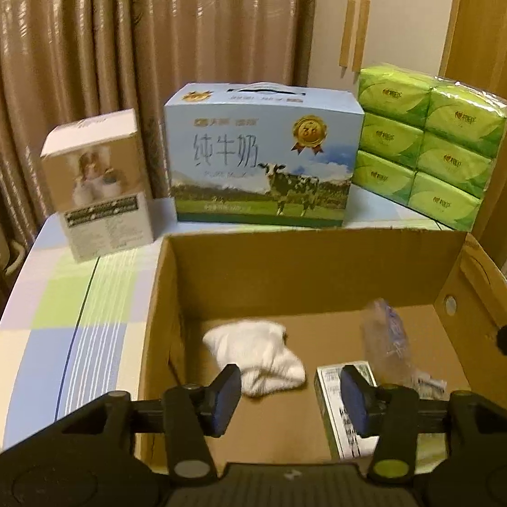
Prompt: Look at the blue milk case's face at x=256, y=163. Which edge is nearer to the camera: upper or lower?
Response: the upper edge

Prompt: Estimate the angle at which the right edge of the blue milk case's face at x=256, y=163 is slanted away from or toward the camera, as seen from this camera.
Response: toward the camera by 4 deg

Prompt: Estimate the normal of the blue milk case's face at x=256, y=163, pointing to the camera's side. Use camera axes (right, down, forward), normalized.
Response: (-0.06, 0.63, -0.77)

